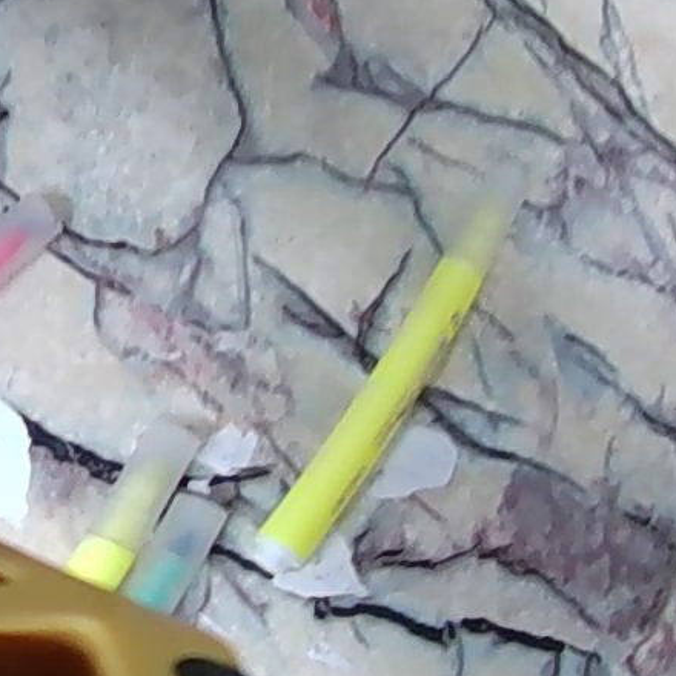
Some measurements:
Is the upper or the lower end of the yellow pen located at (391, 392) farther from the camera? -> the upper end
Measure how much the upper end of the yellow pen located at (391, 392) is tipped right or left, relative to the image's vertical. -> right by 33°
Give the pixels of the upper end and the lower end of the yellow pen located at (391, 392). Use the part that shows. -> (499, 203) and (265, 568)
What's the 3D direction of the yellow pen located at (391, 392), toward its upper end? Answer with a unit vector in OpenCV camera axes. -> [0.51, -0.77, 0.38]
